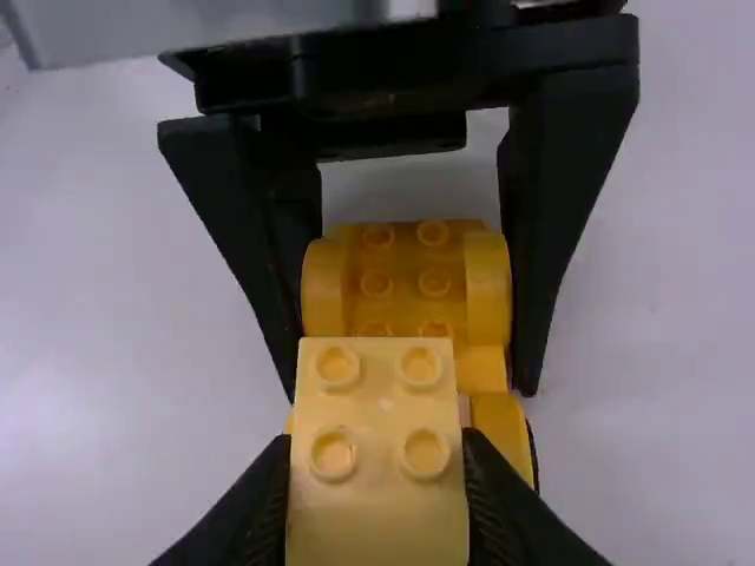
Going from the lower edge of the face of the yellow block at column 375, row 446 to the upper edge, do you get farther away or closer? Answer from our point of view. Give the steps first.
Normal (right, down, forward): (0.01, -0.53, -0.85)
Result: farther away
